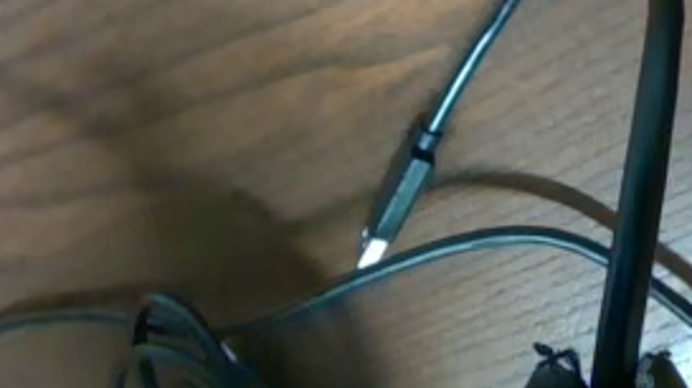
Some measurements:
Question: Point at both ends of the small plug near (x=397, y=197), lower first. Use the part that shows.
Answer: (x=363, y=269) and (x=431, y=127)

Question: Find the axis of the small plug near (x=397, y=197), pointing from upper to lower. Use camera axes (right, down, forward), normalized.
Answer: x=-0.34, y=0.80, z=0.49

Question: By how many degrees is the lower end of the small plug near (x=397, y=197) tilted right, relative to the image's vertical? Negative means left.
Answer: -26

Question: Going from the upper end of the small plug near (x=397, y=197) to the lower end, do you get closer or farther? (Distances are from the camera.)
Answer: Farther

